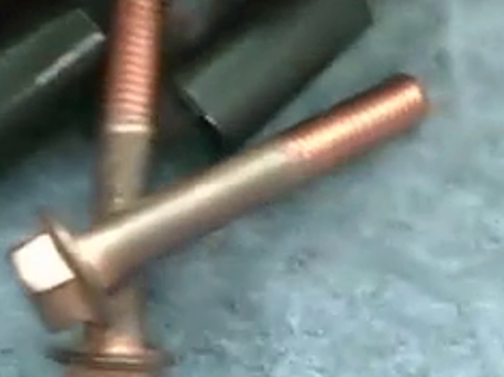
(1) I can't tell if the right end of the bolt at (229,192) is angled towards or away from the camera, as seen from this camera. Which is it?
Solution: Away from the camera.
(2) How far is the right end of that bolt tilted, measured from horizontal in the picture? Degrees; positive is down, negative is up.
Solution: -27
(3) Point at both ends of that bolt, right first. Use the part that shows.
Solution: (424,91) and (28,295)
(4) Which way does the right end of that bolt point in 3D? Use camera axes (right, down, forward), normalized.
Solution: [0.83, -0.43, 0.36]
